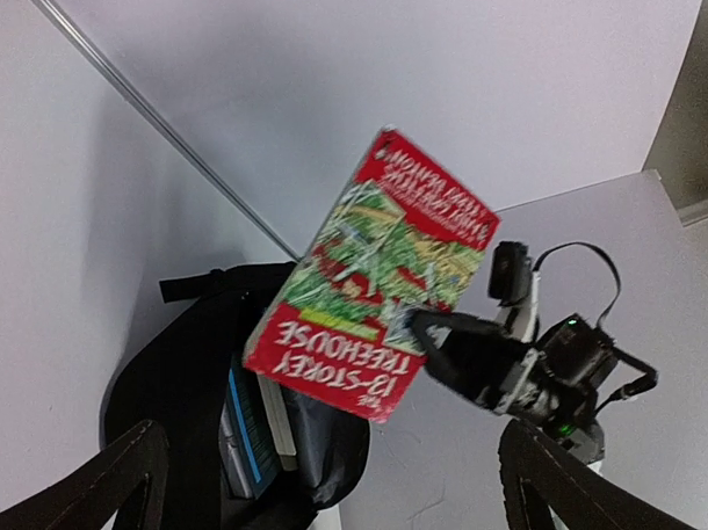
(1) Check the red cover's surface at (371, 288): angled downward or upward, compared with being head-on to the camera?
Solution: downward
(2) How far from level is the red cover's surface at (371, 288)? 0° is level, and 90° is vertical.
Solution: 60 degrees
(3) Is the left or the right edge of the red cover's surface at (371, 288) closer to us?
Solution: the left edge
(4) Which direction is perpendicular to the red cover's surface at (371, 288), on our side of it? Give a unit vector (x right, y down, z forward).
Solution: x=0.37, y=0.12, z=-0.92
